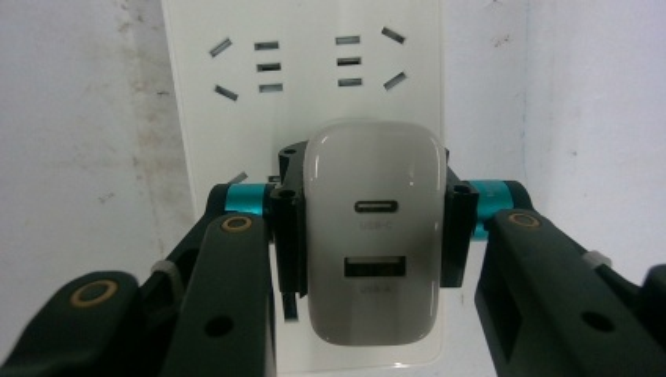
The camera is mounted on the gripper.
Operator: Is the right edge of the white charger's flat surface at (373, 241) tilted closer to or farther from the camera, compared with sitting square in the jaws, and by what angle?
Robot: 1 degree closer to the camera
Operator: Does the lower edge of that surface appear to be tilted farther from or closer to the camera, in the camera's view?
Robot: farther from the camera
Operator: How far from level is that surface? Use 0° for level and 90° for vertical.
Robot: 3 degrees
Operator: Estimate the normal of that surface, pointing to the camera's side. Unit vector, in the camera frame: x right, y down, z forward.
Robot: (-0.02, 0.16, -0.99)
